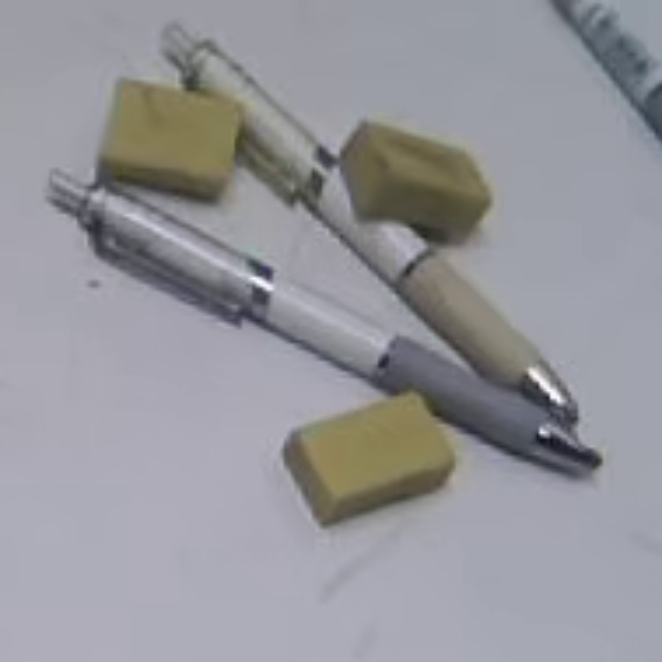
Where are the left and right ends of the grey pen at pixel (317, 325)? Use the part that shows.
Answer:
(44, 189) and (600, 465)
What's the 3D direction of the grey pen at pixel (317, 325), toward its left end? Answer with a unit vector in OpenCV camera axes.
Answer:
[-0.88, -0.46, 0.09]
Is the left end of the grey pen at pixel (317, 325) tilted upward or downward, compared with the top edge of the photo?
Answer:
Up.
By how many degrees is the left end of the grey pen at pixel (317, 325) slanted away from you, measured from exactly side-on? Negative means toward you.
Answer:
6
